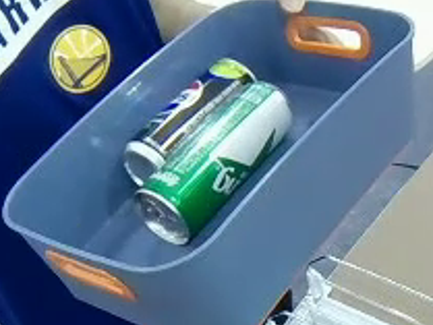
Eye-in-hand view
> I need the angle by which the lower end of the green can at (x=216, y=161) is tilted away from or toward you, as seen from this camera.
toward by 23°
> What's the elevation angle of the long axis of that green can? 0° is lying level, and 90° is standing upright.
3°
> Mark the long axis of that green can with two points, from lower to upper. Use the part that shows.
(x=151, y=230) and (x=284, y=95)
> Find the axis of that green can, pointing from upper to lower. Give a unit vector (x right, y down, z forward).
(-0.64, 0.66, -0.39)
